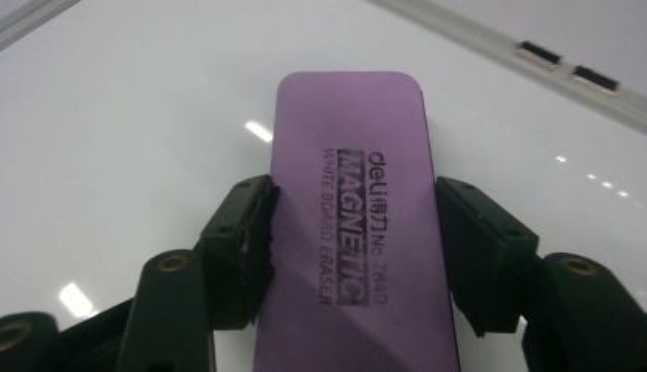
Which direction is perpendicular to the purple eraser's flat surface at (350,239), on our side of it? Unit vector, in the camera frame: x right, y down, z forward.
(0.01, -0.40, -0.92)

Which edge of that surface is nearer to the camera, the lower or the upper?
The lower edge

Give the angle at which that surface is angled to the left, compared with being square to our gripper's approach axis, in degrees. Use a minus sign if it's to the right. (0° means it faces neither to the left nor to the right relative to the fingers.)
1

